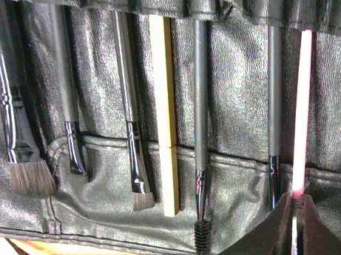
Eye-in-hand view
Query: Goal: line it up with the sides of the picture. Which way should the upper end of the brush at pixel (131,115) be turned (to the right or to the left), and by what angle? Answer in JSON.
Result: {"turn": "right", "degrees": 7}
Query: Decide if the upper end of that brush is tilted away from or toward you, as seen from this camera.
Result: toward
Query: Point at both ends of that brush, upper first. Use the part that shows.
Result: (120,12) and (142,209)
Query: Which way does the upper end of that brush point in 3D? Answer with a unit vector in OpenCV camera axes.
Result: x=-0.05, y=-0.96, z=-0.28
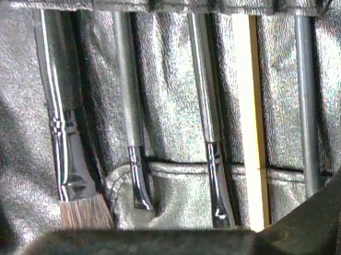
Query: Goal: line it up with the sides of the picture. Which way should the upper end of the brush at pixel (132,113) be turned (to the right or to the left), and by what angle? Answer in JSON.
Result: {"turn": "right", "degrees": 6}
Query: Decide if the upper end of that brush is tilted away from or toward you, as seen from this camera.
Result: toward
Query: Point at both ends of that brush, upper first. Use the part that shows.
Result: (121,12) and (143,212)
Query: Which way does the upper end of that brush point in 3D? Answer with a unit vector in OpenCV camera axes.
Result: x=-0.08, y=-0.95, z=-0.29
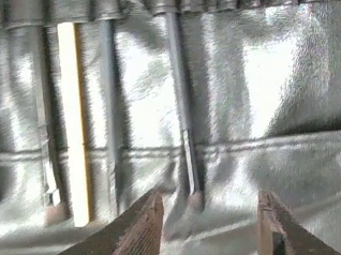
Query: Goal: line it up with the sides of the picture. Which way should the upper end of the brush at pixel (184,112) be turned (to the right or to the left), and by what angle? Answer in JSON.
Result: {"turn": "right", "degrees": 7}
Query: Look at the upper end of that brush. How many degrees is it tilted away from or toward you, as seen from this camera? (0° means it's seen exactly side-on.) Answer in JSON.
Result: {"direction": "none", "degrees": 0}
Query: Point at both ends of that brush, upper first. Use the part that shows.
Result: (171,11) and (197,210)
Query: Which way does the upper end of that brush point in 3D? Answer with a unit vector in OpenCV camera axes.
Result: x=-0.13, y=-0.99, z=-0.03
